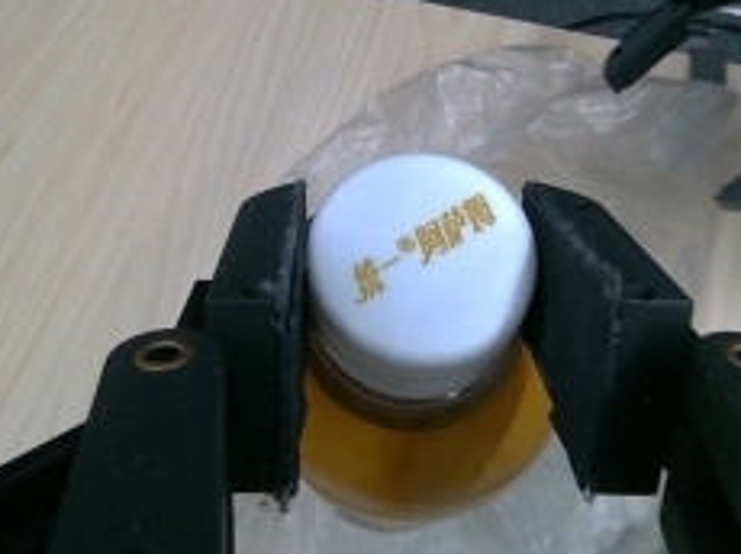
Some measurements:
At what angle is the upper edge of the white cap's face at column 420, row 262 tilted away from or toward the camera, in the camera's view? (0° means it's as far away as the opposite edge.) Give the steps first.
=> Normal (right, down, forward): x=0.00, y=-0.37, z=-0.93
Result: 23° away
